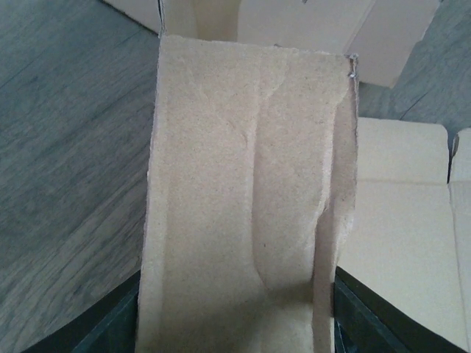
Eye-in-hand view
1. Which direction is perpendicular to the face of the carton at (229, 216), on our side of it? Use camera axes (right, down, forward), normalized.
x=0.12, y=-0.09, z=-0.99
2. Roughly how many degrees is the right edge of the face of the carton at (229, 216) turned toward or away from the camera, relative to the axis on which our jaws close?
away from the camera by 8°
